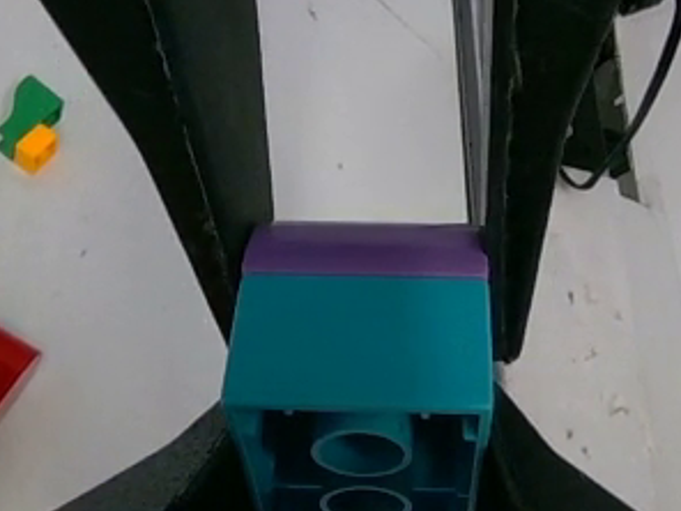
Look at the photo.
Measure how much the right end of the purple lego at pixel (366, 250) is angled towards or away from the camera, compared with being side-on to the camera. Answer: towards the camera by 3°
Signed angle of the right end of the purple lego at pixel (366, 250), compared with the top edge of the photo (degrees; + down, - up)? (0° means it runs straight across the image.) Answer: 1
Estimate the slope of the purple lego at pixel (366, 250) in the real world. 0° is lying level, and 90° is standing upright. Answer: 26°
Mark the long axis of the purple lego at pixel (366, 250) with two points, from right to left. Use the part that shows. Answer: (487, 253) and (245, 247)
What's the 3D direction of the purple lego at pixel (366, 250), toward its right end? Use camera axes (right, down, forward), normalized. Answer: (1.00, 0.02, -0.09)
